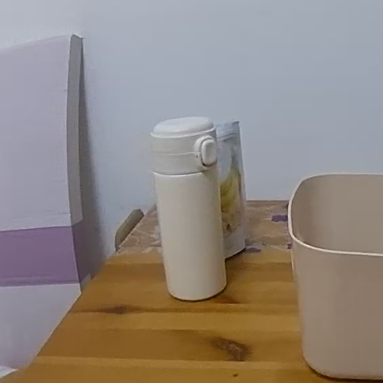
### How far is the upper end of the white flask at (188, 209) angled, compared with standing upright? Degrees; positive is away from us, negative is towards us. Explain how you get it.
Ends: upper (183, 118); lower (196, 300)
Axis, lower to upper (right, down, forward): [-0.07, -0.94, -0.33]
Up: [-0.09, -0.95, -0.29]
Result: -2

